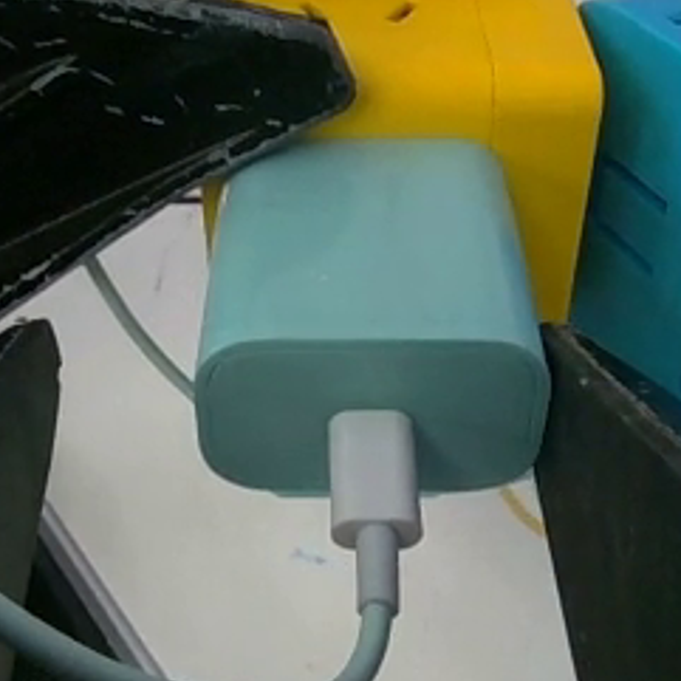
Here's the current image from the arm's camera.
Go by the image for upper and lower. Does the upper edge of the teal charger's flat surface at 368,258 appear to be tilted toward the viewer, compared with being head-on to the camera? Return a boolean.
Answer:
False
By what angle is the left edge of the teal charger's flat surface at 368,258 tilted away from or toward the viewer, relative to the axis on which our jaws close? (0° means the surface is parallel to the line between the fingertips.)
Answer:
Away by 2 degrees
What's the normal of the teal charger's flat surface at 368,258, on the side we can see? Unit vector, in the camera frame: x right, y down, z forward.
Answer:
x=-0.01, y=-0.70, z=-0.71
